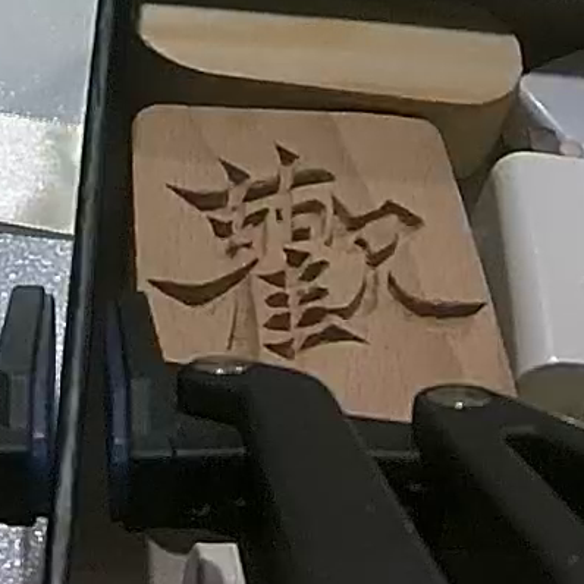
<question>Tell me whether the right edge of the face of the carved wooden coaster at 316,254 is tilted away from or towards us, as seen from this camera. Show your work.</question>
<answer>Normal (right, down, forward): (0.19, -0.60, -0.78)
Result: Away.</answer>
